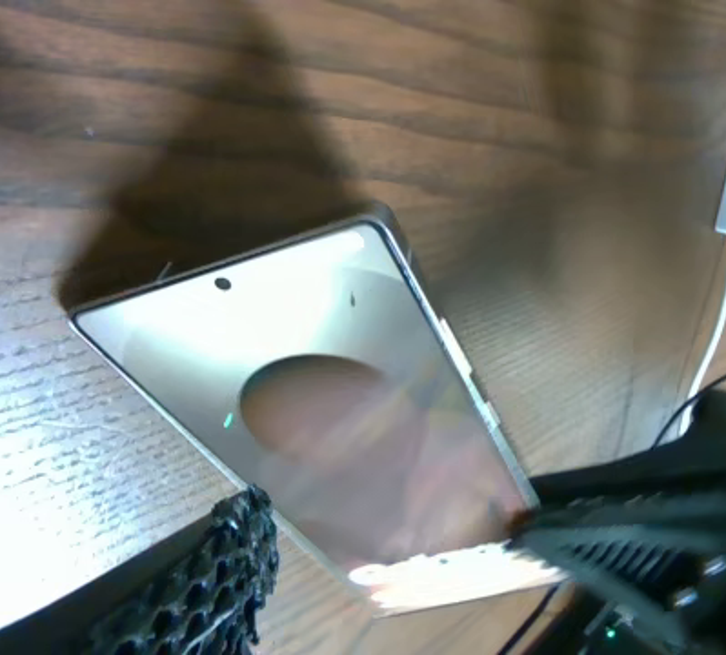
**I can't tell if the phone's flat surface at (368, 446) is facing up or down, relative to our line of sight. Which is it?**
down

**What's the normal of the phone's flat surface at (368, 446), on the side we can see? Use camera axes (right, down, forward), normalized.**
(0.01, 0.57, -0.82)

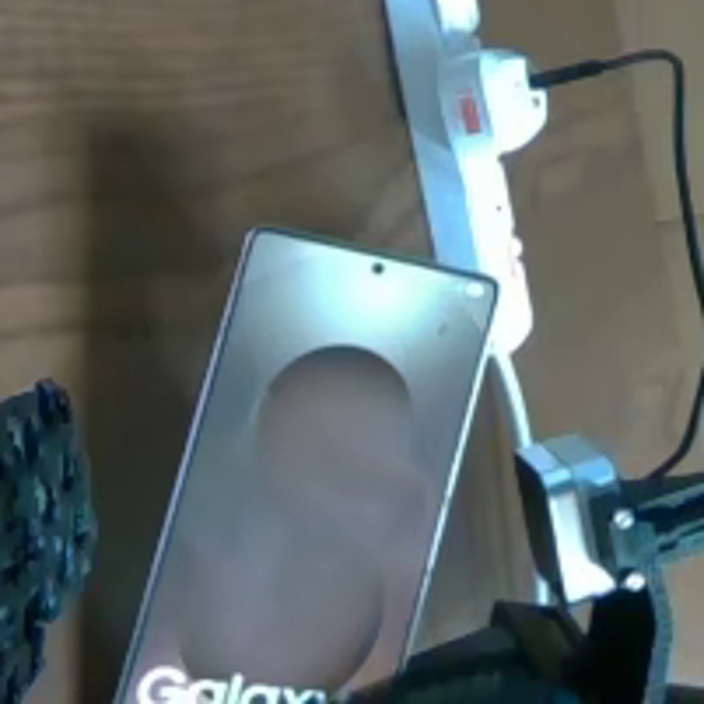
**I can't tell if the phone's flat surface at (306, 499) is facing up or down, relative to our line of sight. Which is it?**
down

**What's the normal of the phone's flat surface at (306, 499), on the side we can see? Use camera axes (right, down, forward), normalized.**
(0.16, 0.22, -0.96)

